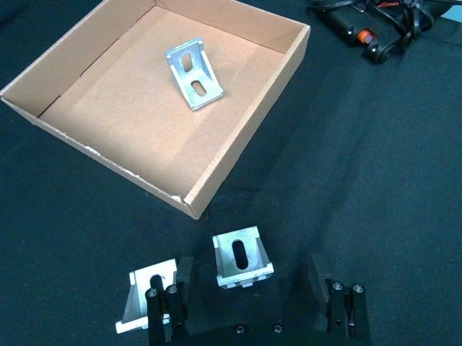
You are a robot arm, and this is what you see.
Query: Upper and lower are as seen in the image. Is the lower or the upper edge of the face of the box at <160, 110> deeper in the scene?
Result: upper
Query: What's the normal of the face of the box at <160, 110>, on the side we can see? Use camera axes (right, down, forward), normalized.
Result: x=-0.04, y=-0.42, z=-0.91
